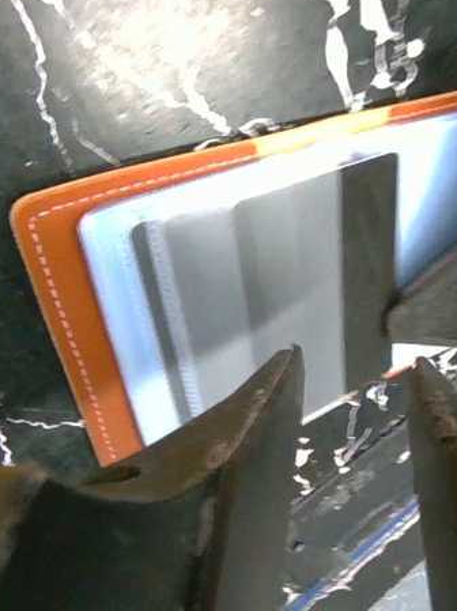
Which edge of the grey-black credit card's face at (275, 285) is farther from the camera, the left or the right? the right edge
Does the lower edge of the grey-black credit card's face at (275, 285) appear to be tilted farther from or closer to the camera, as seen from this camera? farther from the camera
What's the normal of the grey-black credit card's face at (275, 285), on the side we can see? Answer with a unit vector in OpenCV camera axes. x=0.43, y=0.45, z=-0.78
